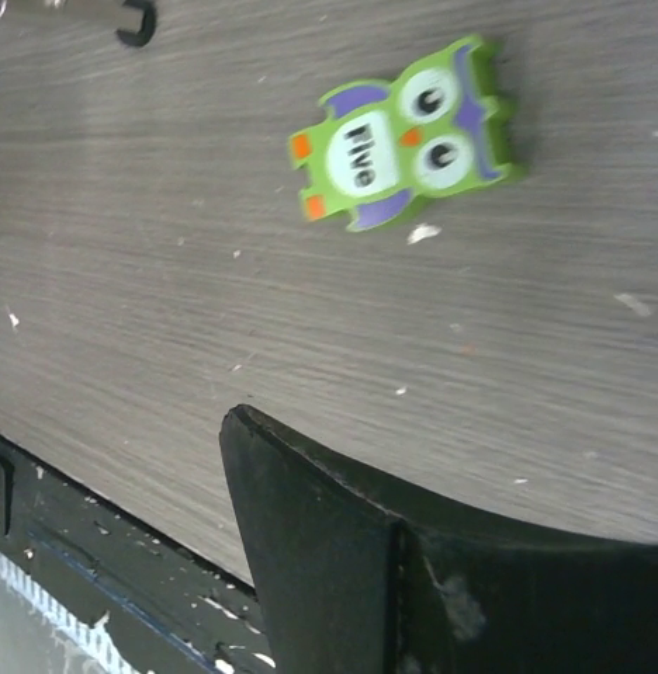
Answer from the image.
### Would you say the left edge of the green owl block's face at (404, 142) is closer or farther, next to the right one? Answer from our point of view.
farther

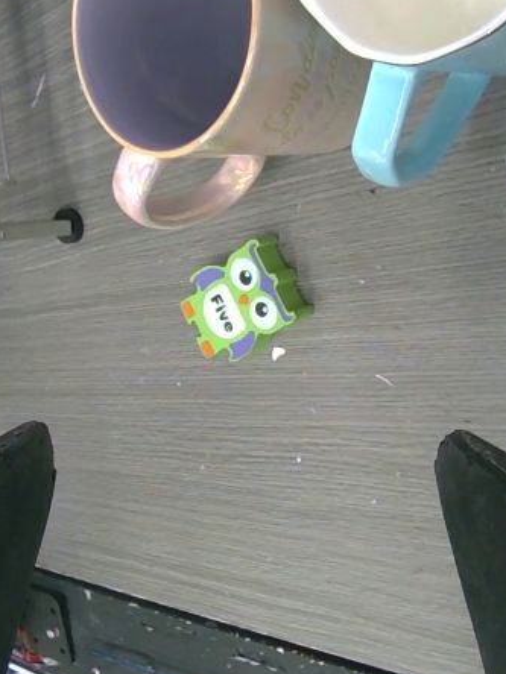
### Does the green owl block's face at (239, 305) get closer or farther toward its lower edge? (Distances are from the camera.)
farther

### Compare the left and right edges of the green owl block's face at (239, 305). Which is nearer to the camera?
right

